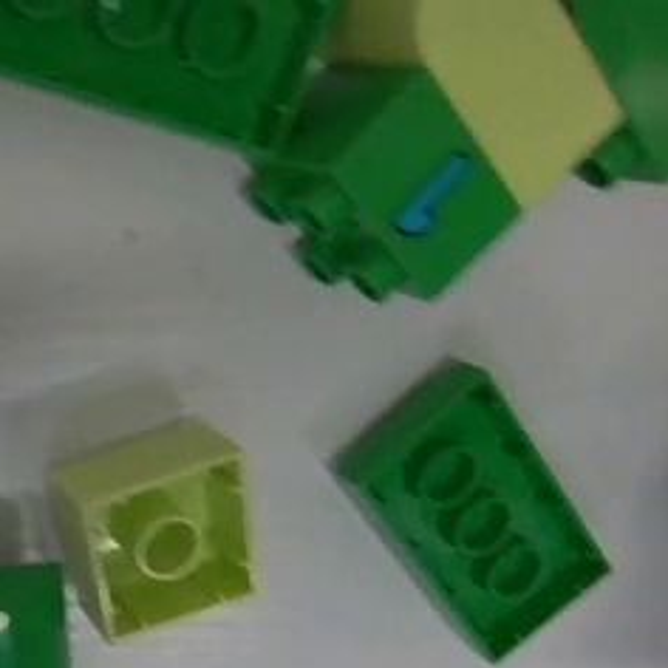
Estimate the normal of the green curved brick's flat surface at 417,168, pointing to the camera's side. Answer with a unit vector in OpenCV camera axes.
(0.48, 0.24, -0.84)
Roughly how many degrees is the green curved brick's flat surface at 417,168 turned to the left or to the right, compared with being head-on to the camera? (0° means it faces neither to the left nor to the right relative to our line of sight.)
right by 32 degrees
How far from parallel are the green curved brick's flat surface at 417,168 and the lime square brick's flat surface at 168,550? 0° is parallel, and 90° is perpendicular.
5 degrees
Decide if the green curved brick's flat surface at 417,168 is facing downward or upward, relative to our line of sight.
down
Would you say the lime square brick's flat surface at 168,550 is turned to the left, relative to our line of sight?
no
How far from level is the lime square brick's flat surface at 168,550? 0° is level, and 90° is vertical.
4 degrees
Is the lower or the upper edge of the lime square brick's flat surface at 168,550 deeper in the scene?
lower
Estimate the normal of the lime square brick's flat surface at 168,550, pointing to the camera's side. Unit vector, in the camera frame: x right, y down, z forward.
(0.52, 0.17, -0.84)
